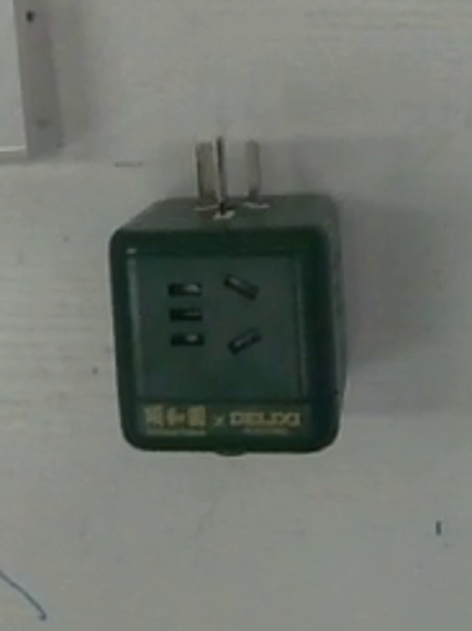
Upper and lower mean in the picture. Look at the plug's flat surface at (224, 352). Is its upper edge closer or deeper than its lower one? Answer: closer
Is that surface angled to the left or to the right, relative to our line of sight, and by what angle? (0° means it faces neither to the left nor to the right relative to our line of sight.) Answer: 11° to the left
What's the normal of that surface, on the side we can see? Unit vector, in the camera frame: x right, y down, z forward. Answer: (-0.17, 0.25, -0.95)
